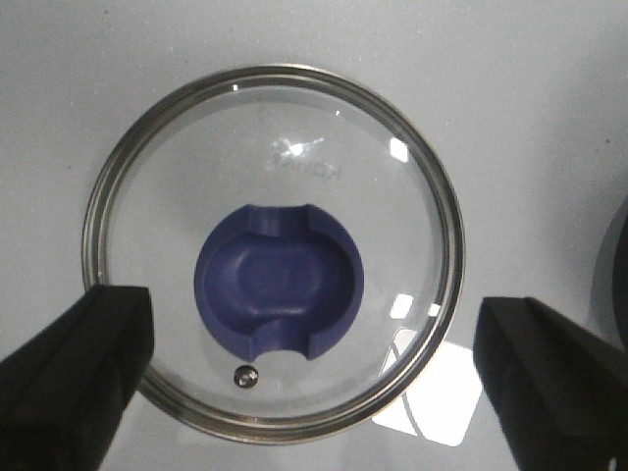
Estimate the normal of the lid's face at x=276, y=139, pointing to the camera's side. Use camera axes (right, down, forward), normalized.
[0.07, 0.10, -0.99]
